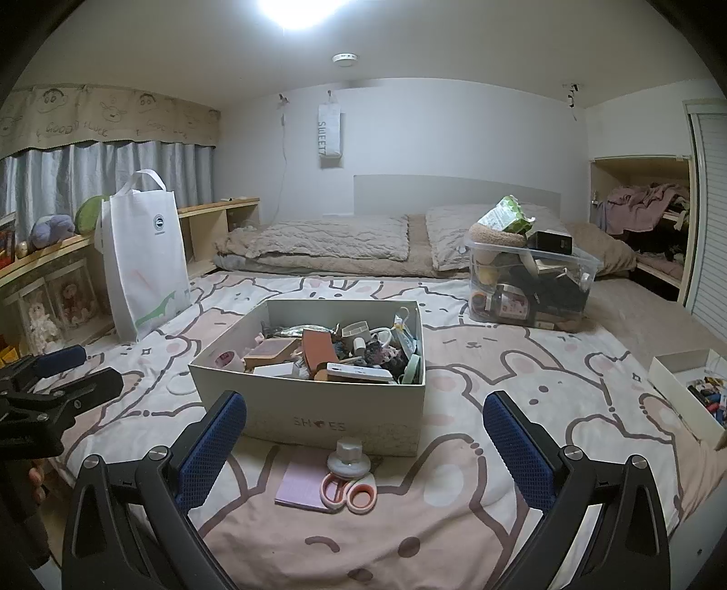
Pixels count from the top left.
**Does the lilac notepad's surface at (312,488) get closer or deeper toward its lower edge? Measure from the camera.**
closer

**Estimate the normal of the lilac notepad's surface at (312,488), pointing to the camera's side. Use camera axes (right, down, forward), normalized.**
x=-0.05, y=-0.96, z=-0.29

